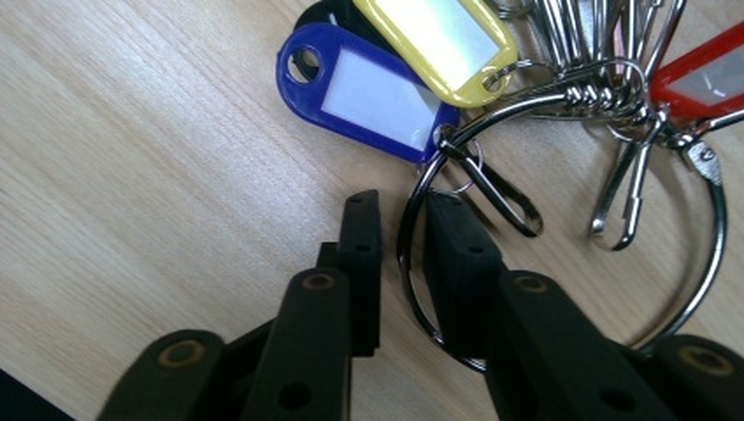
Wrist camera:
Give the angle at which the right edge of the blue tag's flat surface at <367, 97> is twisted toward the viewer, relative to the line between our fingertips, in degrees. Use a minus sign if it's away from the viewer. -1
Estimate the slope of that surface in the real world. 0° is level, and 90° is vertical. 1 degree
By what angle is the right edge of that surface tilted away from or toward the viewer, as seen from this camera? 0 degrees
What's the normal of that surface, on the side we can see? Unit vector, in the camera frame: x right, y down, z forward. [0.02, 0.26, -0.96]
